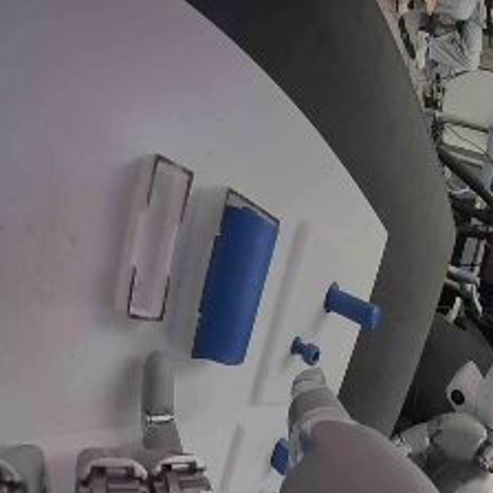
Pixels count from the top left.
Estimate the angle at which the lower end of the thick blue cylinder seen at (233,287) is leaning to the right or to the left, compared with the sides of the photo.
left by 15 deg
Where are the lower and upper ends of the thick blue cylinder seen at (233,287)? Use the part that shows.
(214,363) and (254,211)
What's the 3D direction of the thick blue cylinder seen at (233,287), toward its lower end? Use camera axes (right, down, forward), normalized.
(-0.31, 0.95, -0.02)
